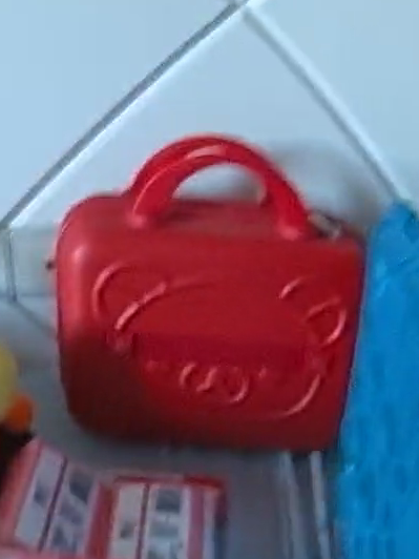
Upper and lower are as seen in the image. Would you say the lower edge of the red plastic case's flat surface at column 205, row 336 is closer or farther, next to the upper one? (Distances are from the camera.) farther
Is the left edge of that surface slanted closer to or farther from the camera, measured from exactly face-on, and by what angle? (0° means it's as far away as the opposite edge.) 3 degrees closer
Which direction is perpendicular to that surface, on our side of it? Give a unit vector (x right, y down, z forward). [0.06, 0.36, -0.93]
